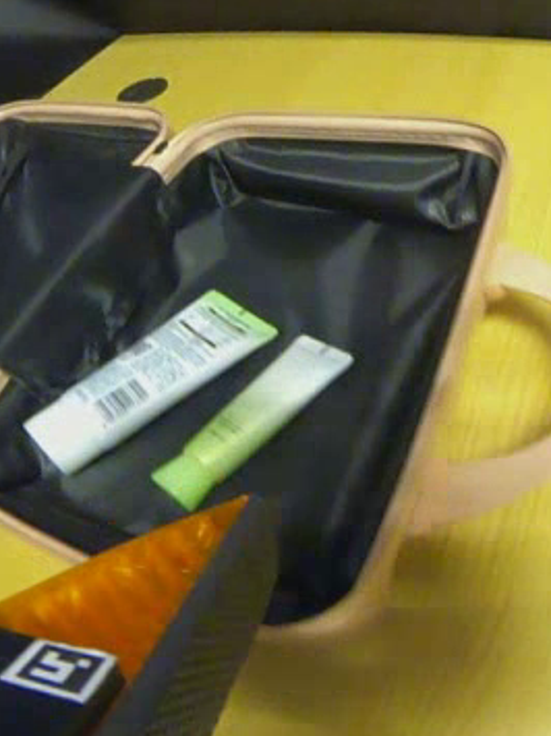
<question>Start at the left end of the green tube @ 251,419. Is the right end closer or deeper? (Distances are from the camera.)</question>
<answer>deeper</answer>
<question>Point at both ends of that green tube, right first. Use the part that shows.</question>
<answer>334,341 and 168,496</answer>
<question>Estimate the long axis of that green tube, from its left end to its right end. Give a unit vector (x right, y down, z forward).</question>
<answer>x=0.67, y=-0.70, z=0.27</answer>
